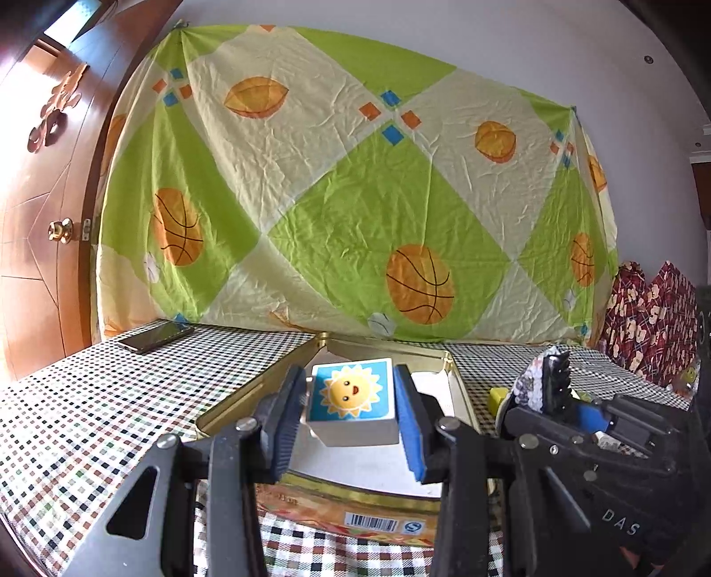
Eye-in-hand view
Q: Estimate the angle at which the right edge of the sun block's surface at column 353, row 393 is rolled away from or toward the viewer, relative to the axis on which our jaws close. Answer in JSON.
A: {"direction": "toward", "degrees": 12}
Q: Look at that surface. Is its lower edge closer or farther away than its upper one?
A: Closer
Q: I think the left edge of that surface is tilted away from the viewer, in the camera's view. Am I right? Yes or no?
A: Yes
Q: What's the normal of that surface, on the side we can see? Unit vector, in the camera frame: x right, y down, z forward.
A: (-0.17, -0.76, -0.63)
